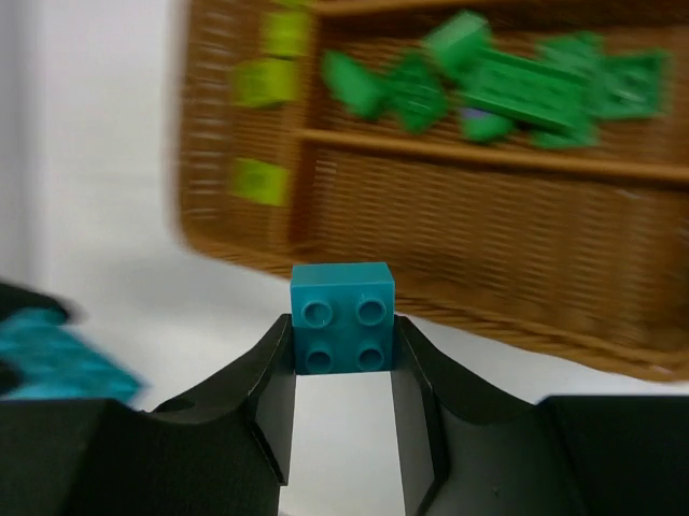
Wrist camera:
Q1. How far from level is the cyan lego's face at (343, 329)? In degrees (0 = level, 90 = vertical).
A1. 35 deg

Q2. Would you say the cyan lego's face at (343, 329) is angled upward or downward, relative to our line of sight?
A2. down

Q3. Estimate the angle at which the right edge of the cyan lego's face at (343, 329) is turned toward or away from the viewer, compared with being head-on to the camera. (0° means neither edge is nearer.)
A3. 3 deg away

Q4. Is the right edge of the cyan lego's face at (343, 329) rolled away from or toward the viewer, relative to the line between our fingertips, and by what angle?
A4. 3 deg away

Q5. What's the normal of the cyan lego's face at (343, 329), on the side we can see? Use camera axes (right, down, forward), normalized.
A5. [0.04, 0.27, -0.96]

